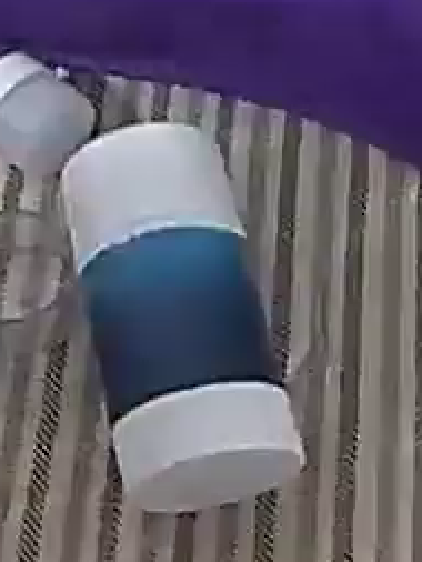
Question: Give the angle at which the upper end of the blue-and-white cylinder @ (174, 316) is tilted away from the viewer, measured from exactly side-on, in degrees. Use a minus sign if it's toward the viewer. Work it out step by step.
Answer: Ends: upper (126, 125); lower (224, 506)
Axis, lower to upper (right, down, forward): (-0.23, -0.87, 0.43)
Result: 25

